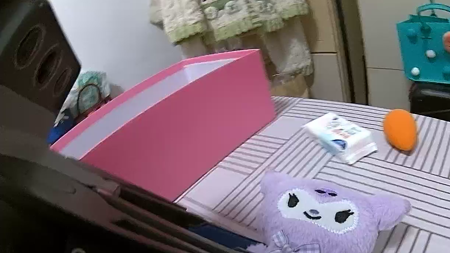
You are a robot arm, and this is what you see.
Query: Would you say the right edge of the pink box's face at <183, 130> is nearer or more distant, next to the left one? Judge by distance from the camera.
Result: More distant
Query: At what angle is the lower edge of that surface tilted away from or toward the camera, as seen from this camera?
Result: Away from the camera by 7°
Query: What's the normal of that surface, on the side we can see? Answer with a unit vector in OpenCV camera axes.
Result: (0.65, 0.11, -0.75)
